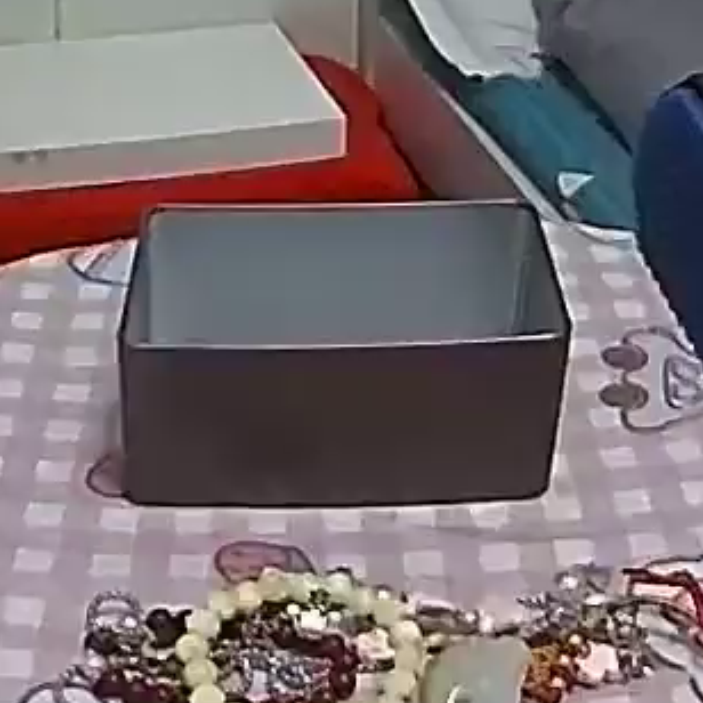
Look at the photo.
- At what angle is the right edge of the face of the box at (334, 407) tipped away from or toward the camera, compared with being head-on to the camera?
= Away from the camera by 2 degrees.
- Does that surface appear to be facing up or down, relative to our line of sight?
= Down.
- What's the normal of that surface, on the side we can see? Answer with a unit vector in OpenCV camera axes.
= [0.04, 0.56, -0.83]
